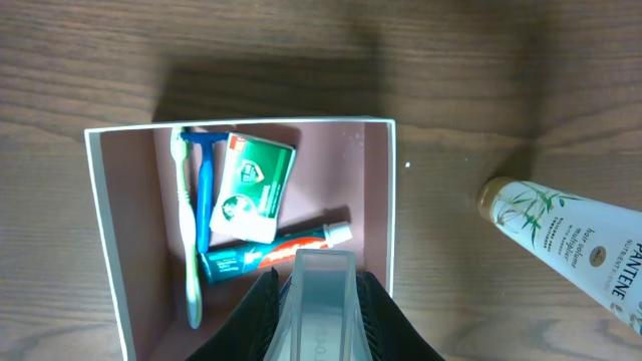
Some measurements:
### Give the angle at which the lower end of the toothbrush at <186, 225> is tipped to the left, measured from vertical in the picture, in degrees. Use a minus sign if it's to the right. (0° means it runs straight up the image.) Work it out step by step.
Ends: lower <197, 328>; upper <176, 127>
Result: -6

